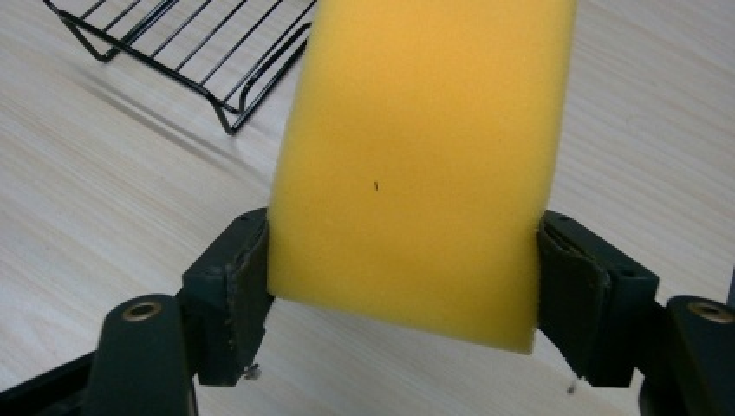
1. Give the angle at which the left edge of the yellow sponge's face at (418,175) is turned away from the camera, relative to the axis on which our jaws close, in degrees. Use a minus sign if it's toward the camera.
2
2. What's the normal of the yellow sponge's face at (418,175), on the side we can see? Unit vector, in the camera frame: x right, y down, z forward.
[-0.03, -0.06, -1.00]
